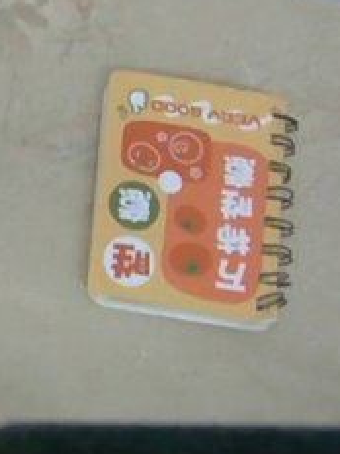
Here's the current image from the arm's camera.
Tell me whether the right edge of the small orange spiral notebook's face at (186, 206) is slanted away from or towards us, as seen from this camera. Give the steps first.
Normal (right, down, forward): [0.48, -0.13, -0.87]
Result: away from us
